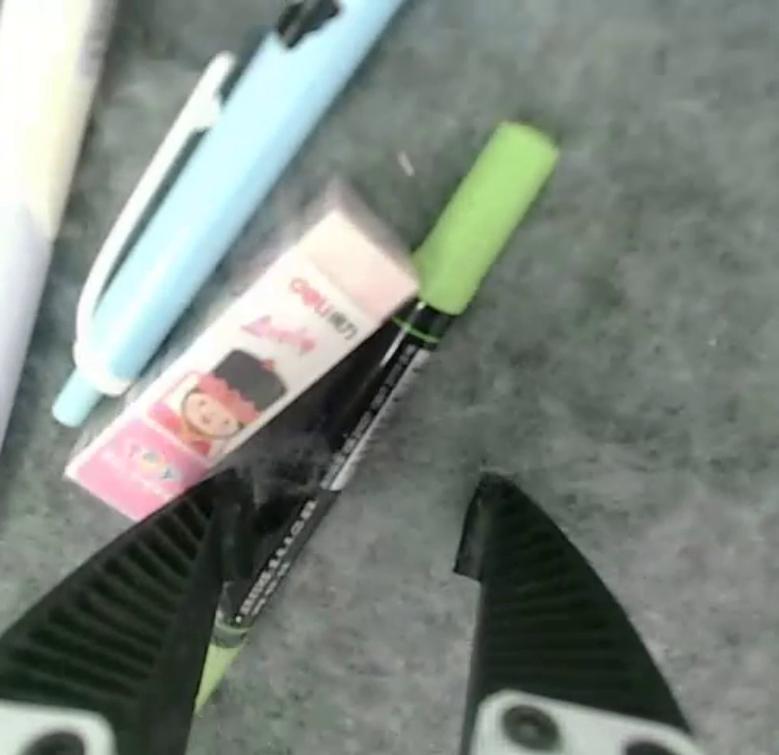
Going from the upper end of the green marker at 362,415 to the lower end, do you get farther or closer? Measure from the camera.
Farther.

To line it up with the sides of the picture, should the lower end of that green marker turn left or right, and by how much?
Turn it right by 31 degrees.

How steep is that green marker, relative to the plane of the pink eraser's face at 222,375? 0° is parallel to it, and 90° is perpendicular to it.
7 degrees.

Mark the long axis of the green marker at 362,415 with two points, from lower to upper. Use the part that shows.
191,702 and 533,129

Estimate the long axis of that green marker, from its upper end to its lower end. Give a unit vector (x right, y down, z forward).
x=-0.48, y=0.81, z=0.34

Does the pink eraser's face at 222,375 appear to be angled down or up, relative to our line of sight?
Down.

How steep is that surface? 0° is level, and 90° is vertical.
5 degrees.

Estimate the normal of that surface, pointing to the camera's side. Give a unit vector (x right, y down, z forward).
x=0.06, y=0.55, z=-0.83

